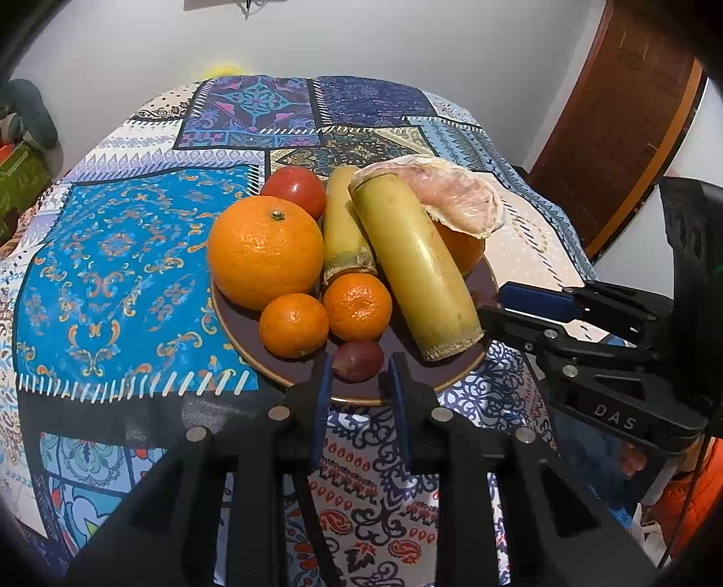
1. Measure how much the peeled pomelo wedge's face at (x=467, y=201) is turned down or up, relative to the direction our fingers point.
Up by 40 degrees
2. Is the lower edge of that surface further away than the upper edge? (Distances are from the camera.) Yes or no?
No
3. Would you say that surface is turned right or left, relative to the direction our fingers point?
Left
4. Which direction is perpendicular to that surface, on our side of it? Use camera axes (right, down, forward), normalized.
(-0.37, -0.39, -0.84)
